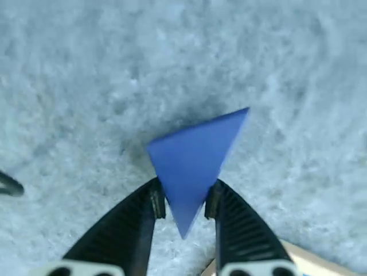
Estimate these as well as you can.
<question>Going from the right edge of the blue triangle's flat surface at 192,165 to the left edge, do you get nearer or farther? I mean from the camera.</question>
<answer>Farther.</answer>
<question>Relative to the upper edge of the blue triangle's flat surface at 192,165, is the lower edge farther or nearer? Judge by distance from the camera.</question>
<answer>Farther.</answer>
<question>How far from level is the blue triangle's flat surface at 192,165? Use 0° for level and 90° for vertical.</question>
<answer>11 degrees.</answer>
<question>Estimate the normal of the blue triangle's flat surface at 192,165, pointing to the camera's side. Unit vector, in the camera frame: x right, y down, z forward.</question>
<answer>x=-0.18, y=0.30, z=-0.94</answer>
